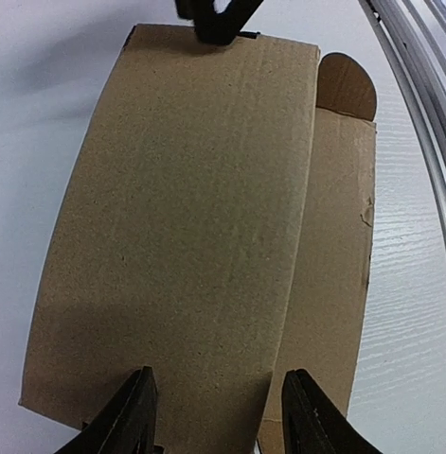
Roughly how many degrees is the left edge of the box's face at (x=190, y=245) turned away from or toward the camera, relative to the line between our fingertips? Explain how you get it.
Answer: Normal (right, down, forward): (-0.01, -0.24, -0.97)
Line between the fingertips: (1.00, 0.00, 0.00)
Result: 1° away from the camera
